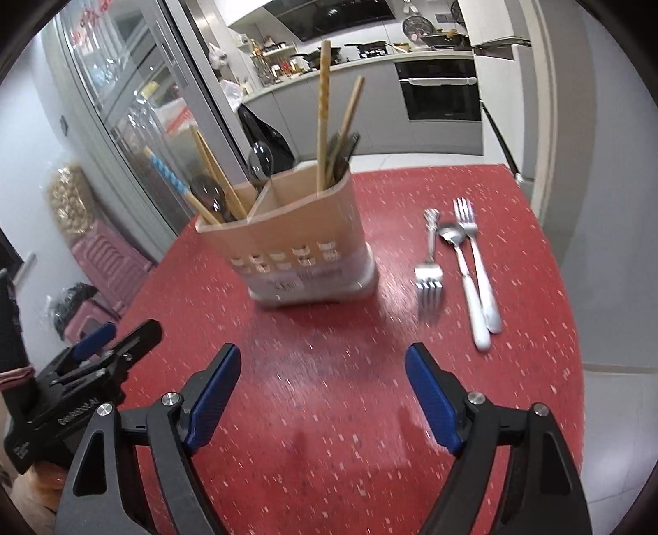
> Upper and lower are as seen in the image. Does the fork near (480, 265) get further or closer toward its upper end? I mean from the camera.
Further
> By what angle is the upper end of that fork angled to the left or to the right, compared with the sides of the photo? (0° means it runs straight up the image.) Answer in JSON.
{"direction": "left", "degrees": 14}
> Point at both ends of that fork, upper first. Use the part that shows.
(459, 198) and (493, 334)
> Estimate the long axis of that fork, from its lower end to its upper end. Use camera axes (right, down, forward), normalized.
(0.19, -0.75, 0.64)
